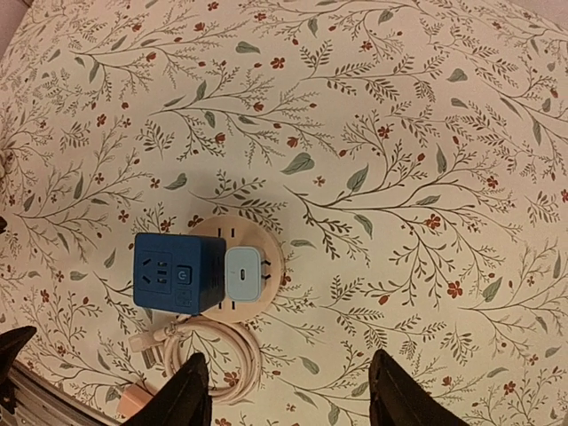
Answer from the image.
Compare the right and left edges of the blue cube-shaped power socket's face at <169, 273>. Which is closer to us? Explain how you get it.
Normal (right, down, forward): x=-0.12, y=-0.11, z=-0.99
Result: the right edge
